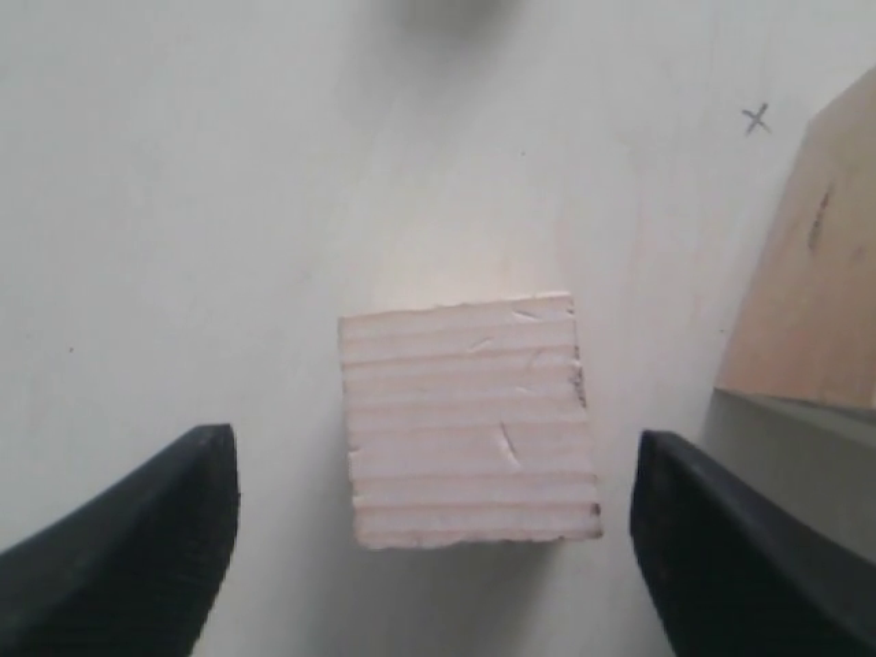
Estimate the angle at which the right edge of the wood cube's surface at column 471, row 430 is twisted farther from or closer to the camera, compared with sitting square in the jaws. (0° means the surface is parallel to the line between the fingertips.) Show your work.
Normal (right, down, forward): (-0.12, -0.08, -0.99)
Line between the fingertips: (1.00, 0.00, 0.00)
Result: Closer to the camera by 7 degrees
